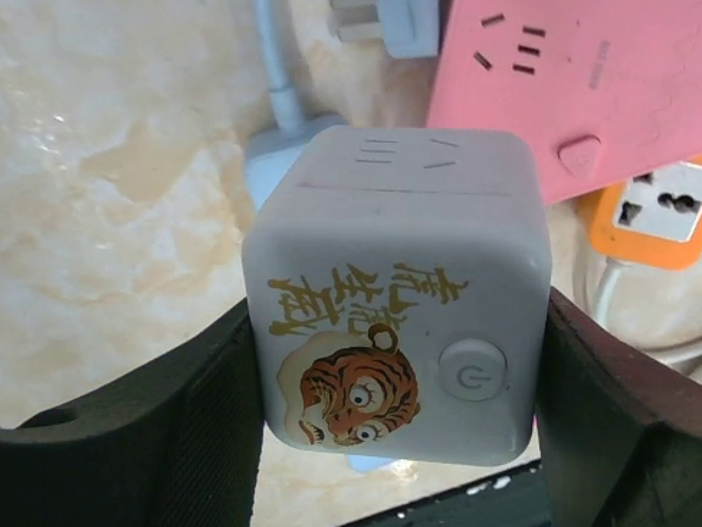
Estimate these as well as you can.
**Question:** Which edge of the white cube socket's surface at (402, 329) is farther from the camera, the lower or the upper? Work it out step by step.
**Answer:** Normal (right, down, forward): [-0.18, 0.43, -0.89]
Result: The lower edge

